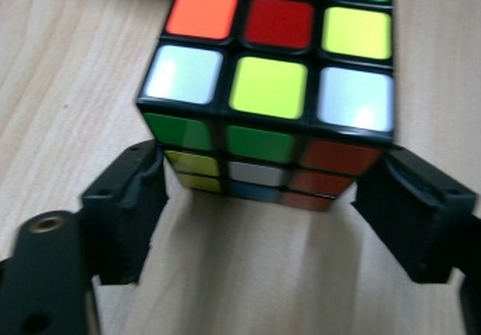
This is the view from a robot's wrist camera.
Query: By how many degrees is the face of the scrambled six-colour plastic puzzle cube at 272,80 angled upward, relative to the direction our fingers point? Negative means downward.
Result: 36
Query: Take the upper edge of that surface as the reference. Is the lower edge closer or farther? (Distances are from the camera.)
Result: Closer
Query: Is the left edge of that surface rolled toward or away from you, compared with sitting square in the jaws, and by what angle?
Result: 1 degree away
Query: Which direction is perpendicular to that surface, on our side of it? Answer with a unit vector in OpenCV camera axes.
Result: [-0.02, -0.31, -0.95]
